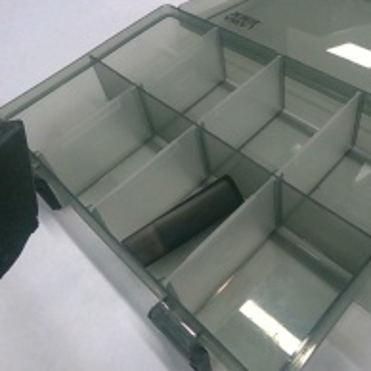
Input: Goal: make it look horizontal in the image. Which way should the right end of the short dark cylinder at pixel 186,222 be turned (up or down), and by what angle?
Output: Turn it down by 32°
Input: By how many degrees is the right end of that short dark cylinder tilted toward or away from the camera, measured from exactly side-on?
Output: Away from the camera by 13°
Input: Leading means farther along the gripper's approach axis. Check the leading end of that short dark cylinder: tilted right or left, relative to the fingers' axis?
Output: Right
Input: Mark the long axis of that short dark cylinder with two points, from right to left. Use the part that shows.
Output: 238,189 and 132,256
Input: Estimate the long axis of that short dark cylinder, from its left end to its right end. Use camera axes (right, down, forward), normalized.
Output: (0.83, -0.49, 0.27)
